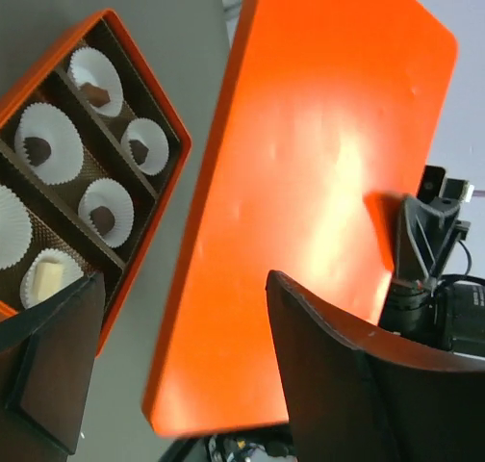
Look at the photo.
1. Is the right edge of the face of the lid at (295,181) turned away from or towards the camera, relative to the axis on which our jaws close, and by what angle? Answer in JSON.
{"direction": "away", "degrees": 28}
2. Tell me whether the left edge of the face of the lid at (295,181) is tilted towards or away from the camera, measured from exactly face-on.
Towards
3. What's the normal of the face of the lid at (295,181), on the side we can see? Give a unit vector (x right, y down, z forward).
[0.59, 0.18, -0.79]
